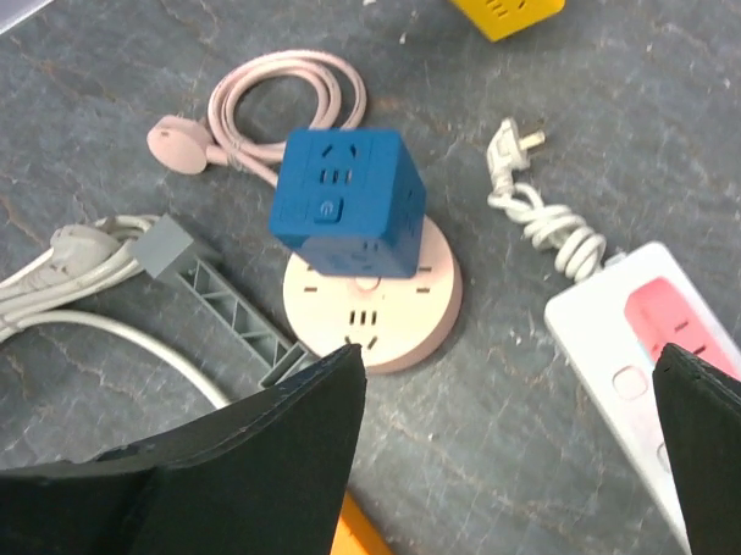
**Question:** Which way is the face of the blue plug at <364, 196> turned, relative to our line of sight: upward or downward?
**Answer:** Up.

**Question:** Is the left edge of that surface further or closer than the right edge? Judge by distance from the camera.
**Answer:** Further.

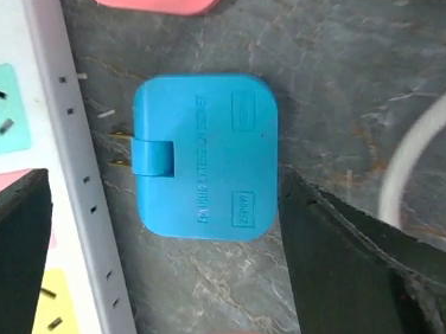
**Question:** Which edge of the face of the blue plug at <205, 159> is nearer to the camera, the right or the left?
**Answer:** Right.

